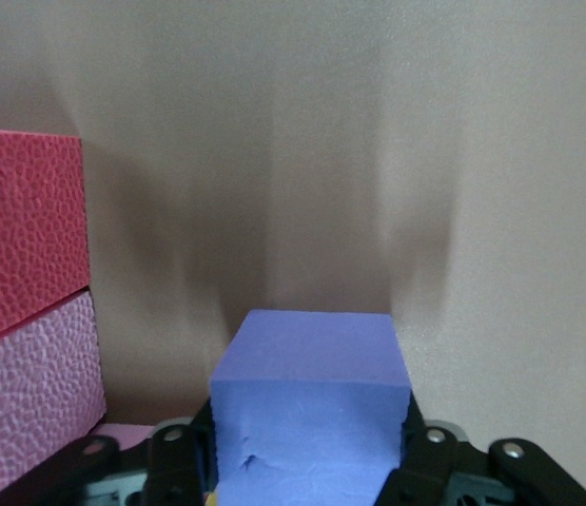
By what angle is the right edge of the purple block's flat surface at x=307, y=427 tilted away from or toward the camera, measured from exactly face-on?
toward by 4 deg
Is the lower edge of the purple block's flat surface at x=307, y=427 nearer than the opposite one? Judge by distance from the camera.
nope
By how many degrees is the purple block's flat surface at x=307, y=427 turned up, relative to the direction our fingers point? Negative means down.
-8
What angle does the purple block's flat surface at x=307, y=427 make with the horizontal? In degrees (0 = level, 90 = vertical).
2 deg
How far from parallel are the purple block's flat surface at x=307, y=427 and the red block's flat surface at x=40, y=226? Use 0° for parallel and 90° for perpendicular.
89 deg
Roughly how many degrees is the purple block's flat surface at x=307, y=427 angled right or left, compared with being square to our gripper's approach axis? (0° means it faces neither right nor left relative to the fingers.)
right by 1 deg
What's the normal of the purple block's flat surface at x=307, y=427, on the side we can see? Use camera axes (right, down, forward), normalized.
[-0.10, 0.21, -0.97]
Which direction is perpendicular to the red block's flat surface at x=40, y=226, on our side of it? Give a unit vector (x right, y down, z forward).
[0.99, 0.08, -0.09]
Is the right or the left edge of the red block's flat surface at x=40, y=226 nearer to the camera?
left
